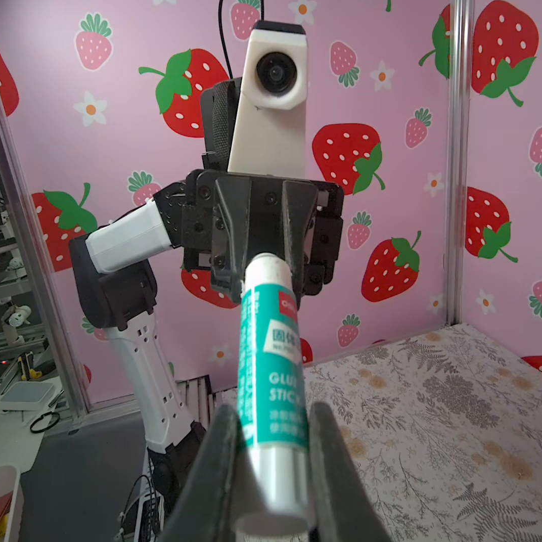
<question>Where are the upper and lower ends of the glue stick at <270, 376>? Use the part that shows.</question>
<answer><266, 253> and <277, 535></answer>
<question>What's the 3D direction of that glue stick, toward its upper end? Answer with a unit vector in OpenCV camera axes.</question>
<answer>x=-0.04, y=-0.59, z=0.81</answer>
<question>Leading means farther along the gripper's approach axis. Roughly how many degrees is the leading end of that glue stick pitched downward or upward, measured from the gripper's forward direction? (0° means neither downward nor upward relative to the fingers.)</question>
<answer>4° up</answer>
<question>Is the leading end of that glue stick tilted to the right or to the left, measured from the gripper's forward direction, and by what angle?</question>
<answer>3° left</answer>
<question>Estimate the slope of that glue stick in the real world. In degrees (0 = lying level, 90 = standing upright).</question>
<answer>14°</answer>
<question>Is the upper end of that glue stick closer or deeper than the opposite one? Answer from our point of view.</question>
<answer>Deeper</answer>
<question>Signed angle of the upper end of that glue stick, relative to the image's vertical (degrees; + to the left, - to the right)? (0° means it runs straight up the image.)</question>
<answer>2</answer>
